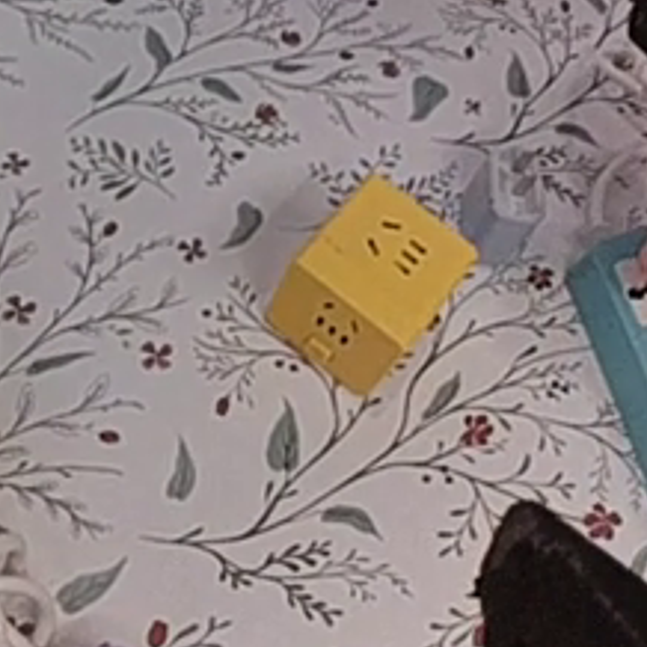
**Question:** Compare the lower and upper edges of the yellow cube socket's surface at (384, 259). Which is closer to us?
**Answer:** The lower edge

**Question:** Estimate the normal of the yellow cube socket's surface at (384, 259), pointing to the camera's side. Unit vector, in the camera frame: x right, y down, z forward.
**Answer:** x=0.24, y=-0.40, z=-0.88

